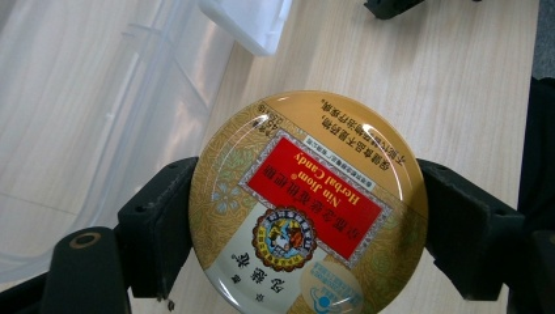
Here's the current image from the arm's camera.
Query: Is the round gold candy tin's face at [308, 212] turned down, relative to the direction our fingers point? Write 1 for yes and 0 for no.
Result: 0
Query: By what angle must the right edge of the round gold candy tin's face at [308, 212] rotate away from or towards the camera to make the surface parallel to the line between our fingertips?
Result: 0°.
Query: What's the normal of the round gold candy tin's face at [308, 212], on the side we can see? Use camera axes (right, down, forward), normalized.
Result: [0.00, -0.07, -1.00]
